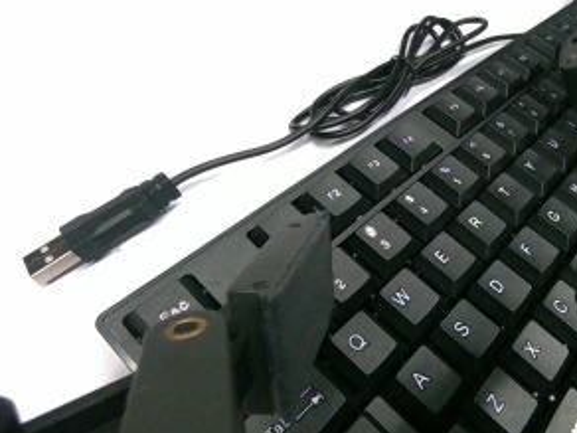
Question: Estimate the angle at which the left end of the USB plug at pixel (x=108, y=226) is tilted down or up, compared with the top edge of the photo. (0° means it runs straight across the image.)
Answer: 31 degrees down

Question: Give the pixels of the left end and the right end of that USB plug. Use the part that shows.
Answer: (x=29, y=274) and (x=174, y=185)

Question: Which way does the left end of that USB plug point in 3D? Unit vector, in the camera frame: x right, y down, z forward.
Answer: x=-0.76, y=0.59, z=-0.25

